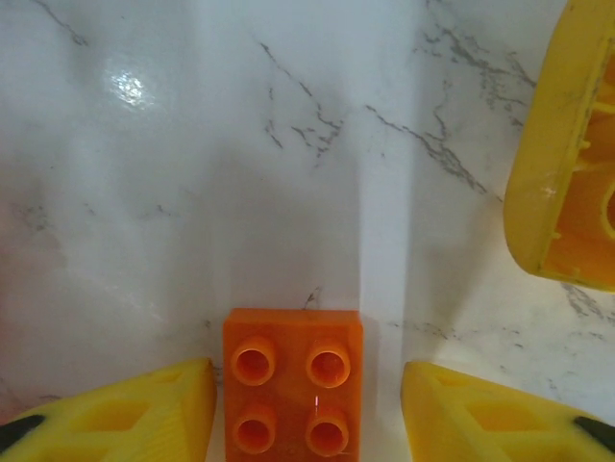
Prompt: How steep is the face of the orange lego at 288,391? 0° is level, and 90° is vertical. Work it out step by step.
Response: Normal (right, down, forward): (-0.03, 0.04, -1.00)
Up: (-0.04, 0.11, -0.99)
Result: 4°

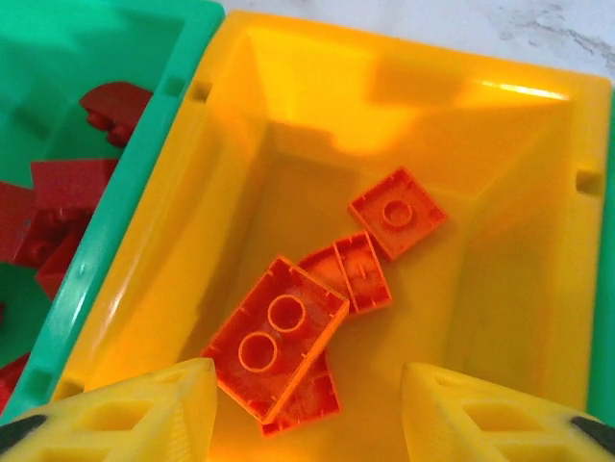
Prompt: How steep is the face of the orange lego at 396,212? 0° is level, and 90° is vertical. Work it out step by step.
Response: Normal (right, down, forward): (-0.07, -0.22, -0.97)
Up: (-0.05, -0.29, -0.96)
Result: 4°

